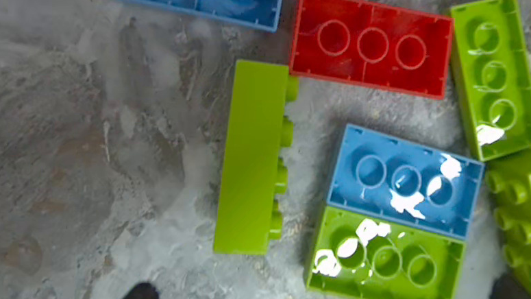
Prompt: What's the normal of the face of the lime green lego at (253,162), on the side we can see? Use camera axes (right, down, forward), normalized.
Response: [0.05, 0.17, -0.98]

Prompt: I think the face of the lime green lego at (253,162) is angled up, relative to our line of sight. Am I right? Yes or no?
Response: No.

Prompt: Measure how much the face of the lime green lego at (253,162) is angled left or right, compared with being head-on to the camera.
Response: Right by 1 deg.

